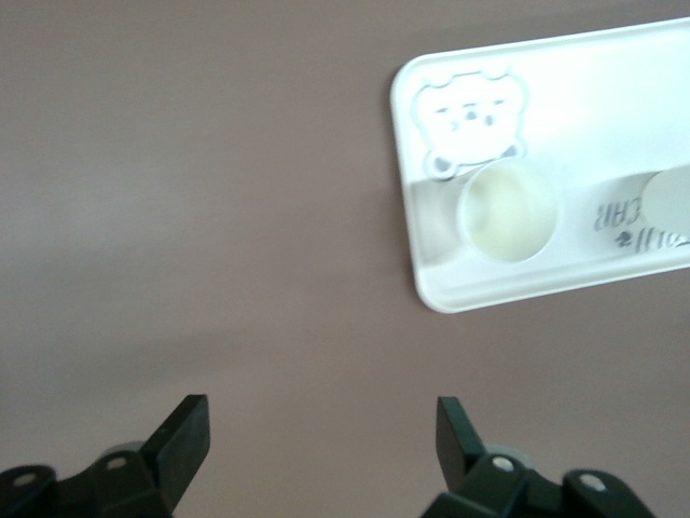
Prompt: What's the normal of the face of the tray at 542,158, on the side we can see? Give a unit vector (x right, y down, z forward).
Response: [0.10, 0.14, -0.98]

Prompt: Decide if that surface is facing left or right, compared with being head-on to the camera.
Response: right

